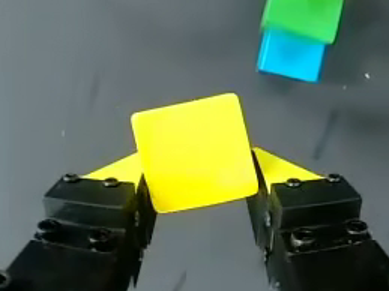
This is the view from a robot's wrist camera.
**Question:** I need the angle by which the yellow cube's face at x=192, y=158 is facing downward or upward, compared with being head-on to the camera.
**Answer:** 8 deg down

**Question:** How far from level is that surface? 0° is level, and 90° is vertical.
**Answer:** 11 deg

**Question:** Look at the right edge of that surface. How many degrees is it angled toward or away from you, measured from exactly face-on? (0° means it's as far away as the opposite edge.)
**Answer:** 5 deg toward

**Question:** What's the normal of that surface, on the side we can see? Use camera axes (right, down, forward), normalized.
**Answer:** [-0.09, 0.09, -0.99]

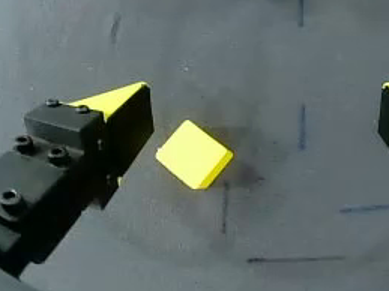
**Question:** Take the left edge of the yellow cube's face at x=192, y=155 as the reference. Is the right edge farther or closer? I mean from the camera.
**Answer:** closer

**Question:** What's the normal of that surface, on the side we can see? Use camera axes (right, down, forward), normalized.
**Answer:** [-0.24, -0.11, -0.96]

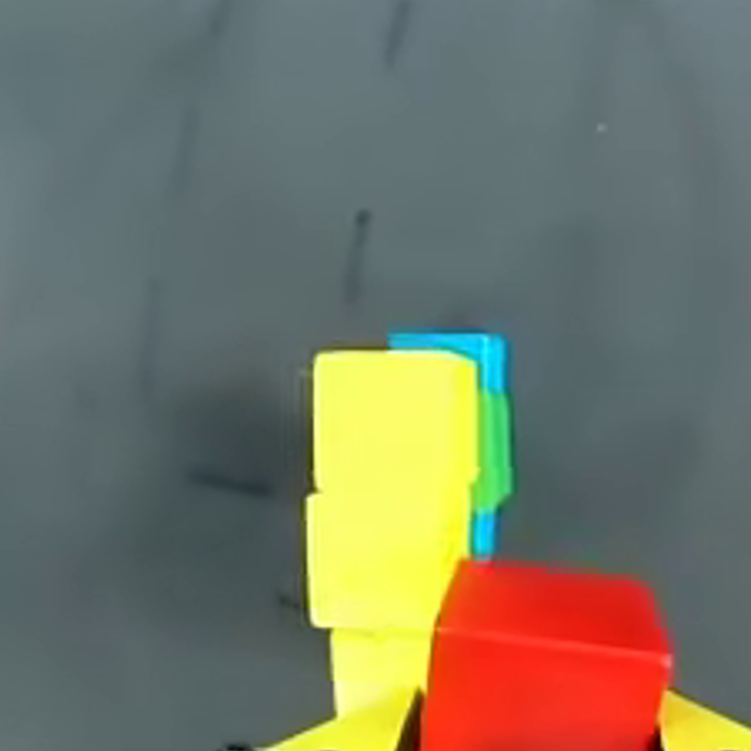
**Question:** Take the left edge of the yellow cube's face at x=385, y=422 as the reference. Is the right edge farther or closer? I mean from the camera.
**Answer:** closer

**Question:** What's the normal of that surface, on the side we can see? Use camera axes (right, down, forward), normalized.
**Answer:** [-0.27, -0.06, -0.96]

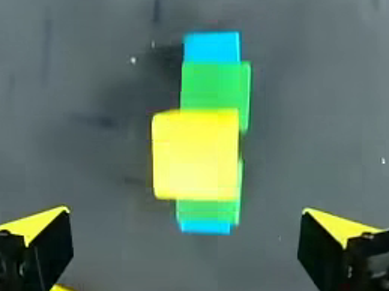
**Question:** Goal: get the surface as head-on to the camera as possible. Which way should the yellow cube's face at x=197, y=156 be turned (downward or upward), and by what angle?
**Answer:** turn it 10 deg up

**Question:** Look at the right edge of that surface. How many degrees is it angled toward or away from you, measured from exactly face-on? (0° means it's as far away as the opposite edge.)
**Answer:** 8 deg toward

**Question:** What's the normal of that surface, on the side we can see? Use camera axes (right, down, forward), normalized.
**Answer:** [-0.15, 0.14, -0.98]

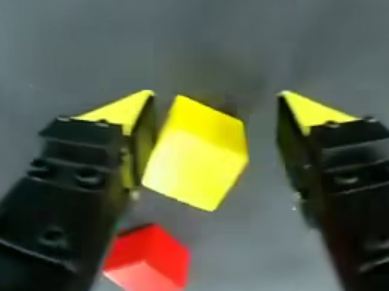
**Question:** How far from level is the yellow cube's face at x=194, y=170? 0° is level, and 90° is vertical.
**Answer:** 4 deg

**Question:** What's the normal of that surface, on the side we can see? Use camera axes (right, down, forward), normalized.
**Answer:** [-0.04, 0.46, -0.89]

